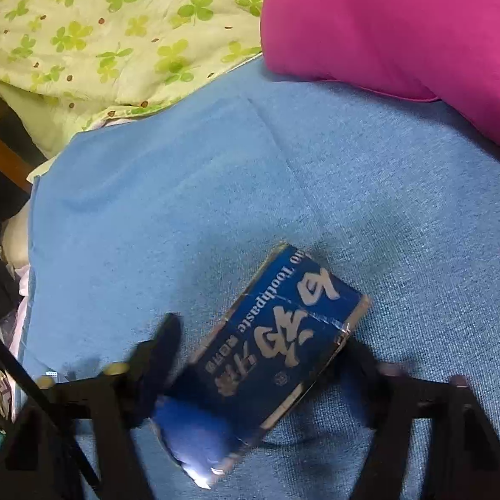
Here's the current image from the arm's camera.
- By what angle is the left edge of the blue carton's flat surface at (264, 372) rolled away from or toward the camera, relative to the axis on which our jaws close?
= 12 degrees away from the camera
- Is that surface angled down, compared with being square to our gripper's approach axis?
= no
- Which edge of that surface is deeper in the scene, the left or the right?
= the left edge
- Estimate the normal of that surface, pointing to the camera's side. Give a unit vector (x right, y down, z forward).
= [-0.20, -0.43, -0.88]
